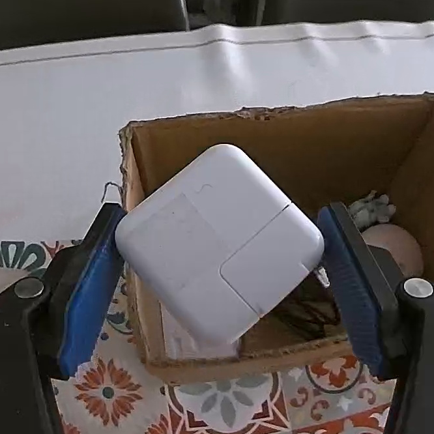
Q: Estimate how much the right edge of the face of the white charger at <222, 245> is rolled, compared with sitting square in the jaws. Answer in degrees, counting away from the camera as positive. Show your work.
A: Normal (right, down, forward): x=0.02, y=-0.15, z=-0.99
Line between the fingertips: x=1.00, y=0.00, z=0.00
Result: 1
